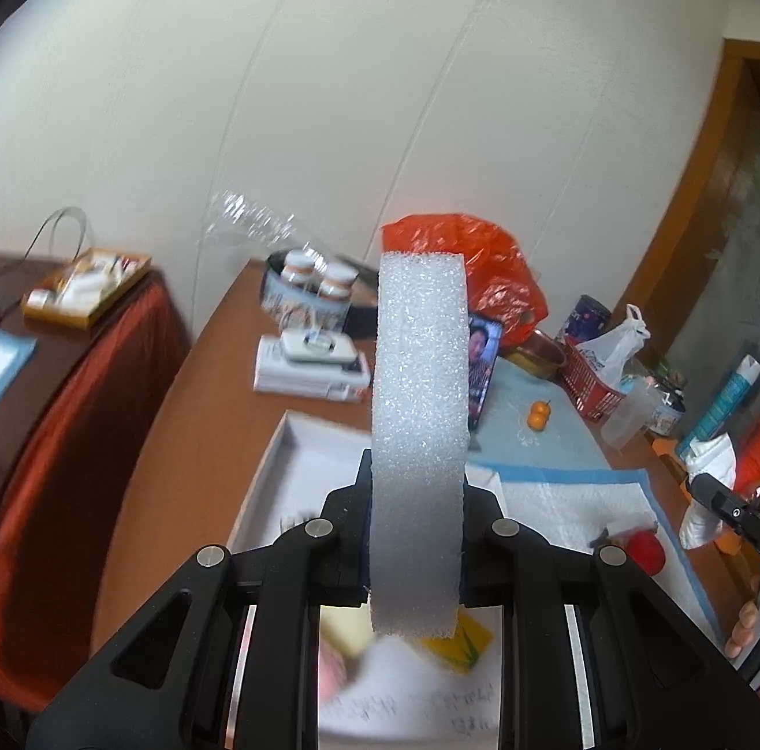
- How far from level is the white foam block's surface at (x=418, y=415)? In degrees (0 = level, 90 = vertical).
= 51 degrees.
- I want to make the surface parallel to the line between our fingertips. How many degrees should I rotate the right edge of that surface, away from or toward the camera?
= Turn it 1 degree away from the camera.
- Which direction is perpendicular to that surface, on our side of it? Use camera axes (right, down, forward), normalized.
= (-0.08, -0.17, -0.98)
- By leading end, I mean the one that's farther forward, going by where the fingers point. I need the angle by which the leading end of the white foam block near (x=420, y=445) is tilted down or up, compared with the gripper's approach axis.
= 66 degrees up.
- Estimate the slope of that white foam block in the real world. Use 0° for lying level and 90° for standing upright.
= 44 degrees.
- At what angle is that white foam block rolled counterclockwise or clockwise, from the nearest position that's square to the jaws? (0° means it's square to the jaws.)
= 2 degrees clockwise.
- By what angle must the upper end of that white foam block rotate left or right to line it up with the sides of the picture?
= Turn it 2 degrees left.
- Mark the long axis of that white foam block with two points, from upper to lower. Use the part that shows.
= (x=425, y=252) and (x=412, y=635)
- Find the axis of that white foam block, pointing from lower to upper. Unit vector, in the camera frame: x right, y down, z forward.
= (0.05, -0.99, 0.15)
